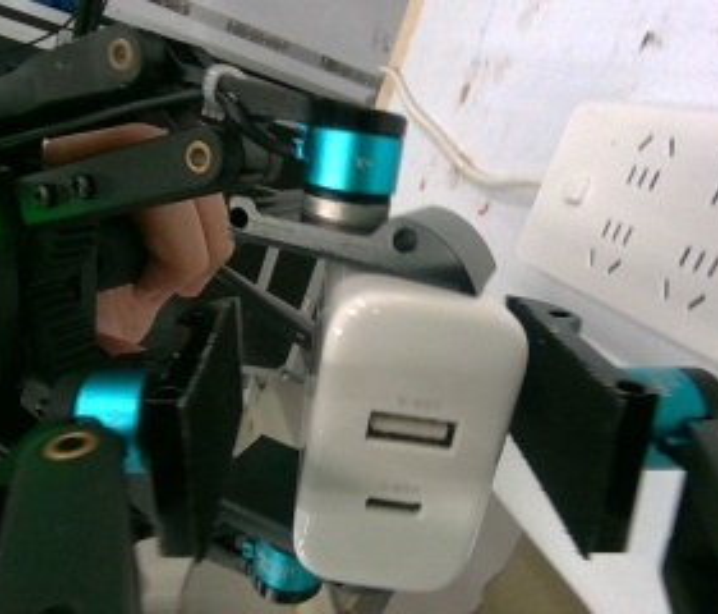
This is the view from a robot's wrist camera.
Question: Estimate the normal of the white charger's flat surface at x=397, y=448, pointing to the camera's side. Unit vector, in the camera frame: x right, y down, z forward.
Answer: (-0.01, 0.30, -0.95)

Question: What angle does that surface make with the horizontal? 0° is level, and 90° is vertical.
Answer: 68°

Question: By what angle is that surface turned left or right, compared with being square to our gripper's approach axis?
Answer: 5° left

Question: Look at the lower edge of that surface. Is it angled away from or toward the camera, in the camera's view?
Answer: away from the camera

